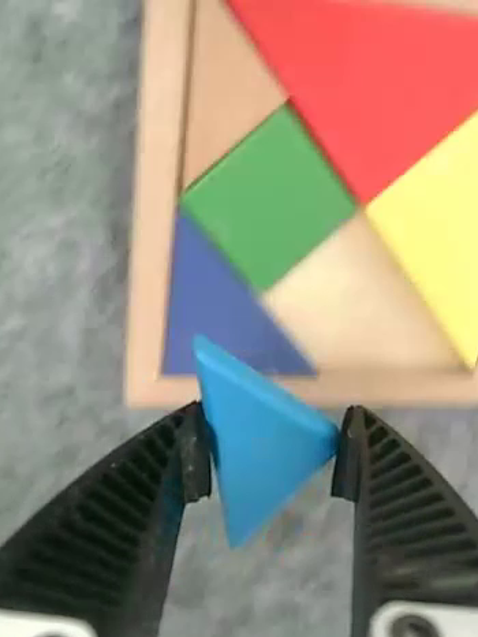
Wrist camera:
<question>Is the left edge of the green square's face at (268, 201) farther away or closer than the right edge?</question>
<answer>Closer.</answer>
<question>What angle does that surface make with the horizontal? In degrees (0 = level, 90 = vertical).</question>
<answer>0 degrees.</answer>
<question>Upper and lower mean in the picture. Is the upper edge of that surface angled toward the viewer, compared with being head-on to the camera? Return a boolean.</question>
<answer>True</answer>
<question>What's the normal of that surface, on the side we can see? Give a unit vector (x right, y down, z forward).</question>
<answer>x=0.29, y=0.40, z=-0.87</answer>
